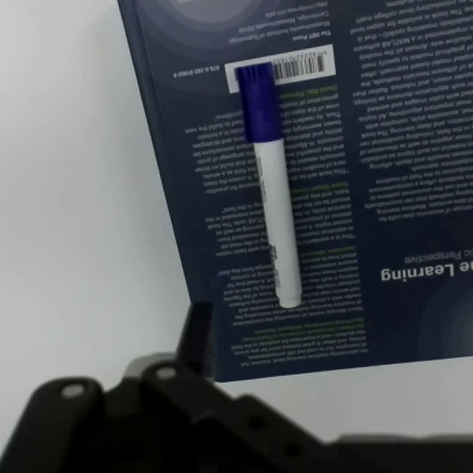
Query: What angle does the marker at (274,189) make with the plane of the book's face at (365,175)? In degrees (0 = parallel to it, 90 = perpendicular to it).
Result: 1°
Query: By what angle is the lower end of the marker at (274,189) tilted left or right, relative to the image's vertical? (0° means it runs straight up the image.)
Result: 9° right
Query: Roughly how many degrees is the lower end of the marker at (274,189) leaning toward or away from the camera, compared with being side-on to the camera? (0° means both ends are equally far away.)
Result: 15° away
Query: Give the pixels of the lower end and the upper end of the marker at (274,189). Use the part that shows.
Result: (294,307) and (254,64)
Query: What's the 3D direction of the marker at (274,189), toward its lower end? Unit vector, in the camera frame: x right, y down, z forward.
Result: x=0.18, y=0.93, z=0.31
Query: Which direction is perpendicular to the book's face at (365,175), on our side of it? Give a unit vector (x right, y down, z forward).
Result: x=-0.12, y=0.32, z=-0.94
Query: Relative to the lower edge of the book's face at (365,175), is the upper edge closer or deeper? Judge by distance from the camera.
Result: closer
